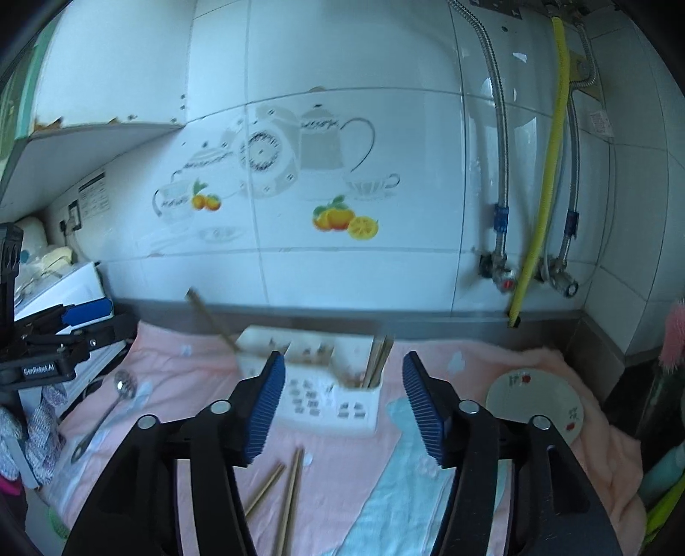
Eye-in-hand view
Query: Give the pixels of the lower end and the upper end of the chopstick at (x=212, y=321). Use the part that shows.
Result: (x=239, y=351) and (x=187, y=290)
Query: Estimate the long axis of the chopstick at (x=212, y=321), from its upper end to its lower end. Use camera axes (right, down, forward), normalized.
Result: x=0.35, y=0.77, z=0.54
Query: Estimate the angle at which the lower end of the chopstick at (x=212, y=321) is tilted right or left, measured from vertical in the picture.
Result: right by 40 degrees
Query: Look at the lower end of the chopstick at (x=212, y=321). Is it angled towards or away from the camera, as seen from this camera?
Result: away from the camera
